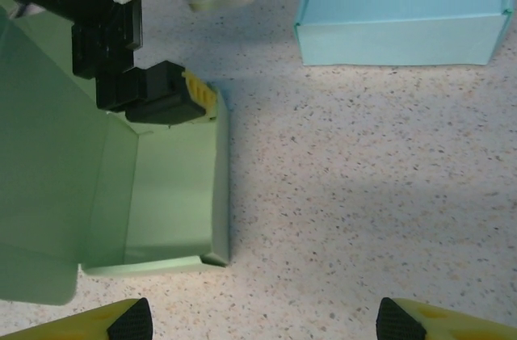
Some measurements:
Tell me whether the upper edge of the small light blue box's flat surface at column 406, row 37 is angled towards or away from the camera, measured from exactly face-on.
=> towards
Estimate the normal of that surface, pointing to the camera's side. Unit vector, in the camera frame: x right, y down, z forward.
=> [-0.30, 0.84, -0.46]
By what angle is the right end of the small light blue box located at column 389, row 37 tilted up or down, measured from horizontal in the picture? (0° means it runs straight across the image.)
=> 0 degrees
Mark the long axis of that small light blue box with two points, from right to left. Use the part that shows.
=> column 504, row 37 and column 294, row 36
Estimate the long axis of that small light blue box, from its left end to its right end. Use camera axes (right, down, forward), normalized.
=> [0.92, 0.15, -0.37]
